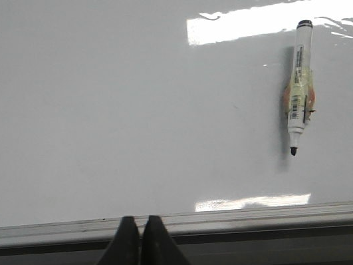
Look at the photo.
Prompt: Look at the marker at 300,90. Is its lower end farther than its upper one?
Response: no

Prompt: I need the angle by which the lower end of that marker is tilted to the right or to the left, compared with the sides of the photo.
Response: left by 4°

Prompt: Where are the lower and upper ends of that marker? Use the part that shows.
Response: 295,155 and 305,20

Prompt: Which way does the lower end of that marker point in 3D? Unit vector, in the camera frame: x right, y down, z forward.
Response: (-0.14, 0.96, -0.26)

